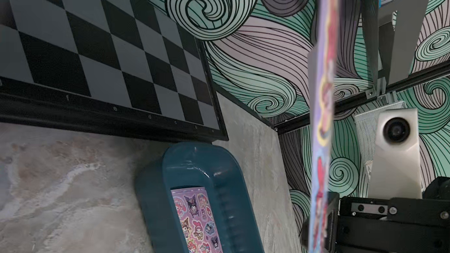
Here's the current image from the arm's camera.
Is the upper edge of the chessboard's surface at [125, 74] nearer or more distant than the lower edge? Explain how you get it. Normal (right, down, forward): [0.79, -0.34, -0.51]
Result: More distant.
